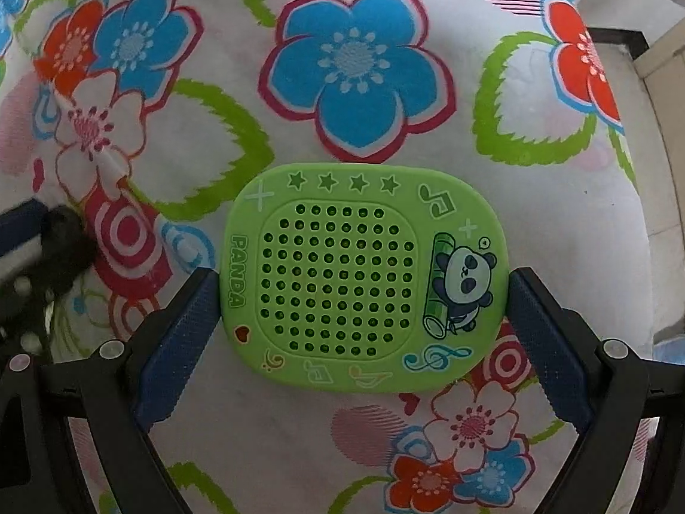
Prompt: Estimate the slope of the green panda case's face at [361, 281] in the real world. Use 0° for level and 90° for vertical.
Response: 2°.

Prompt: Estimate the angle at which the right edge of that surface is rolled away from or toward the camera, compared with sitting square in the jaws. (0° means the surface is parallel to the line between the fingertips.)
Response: Toward by 1°.

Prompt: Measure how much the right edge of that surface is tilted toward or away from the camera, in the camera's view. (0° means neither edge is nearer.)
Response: Toward by 1°.

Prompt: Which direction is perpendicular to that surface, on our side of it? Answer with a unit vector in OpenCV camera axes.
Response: [-0.07, 0.04, -1.00]

